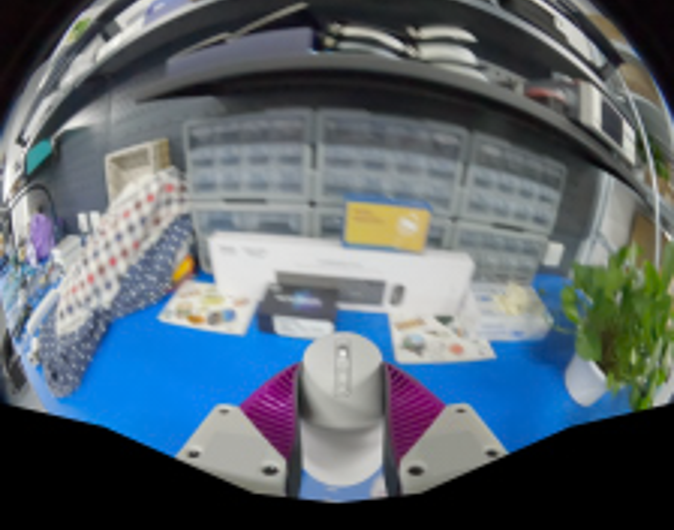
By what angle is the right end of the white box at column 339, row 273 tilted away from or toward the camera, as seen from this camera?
Toward by 1 degree
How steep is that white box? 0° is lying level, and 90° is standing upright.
2 degrees
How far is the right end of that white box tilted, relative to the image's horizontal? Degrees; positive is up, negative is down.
-7
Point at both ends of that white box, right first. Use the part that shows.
column 471, row 288 and column 207, row 256
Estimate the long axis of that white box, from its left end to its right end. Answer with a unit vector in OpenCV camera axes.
x=0.99, y=0.12, z=-0.02
